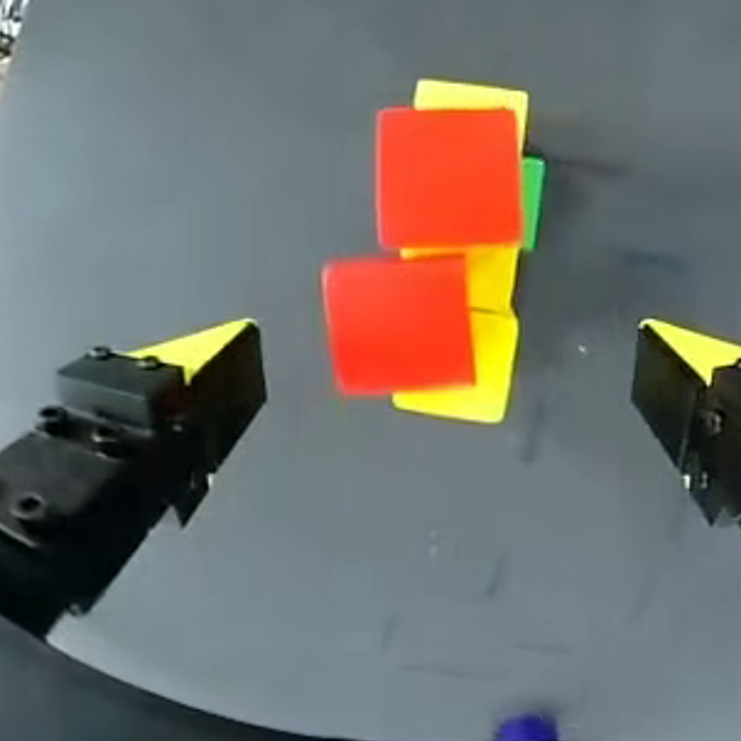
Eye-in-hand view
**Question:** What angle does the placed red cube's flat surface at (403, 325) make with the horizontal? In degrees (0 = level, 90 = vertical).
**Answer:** 4°

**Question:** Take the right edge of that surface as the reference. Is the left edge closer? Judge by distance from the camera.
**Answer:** no

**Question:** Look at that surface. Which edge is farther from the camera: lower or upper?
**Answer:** lower

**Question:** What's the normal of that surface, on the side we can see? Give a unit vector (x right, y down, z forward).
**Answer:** (-0.24, 0.32, -0.92)

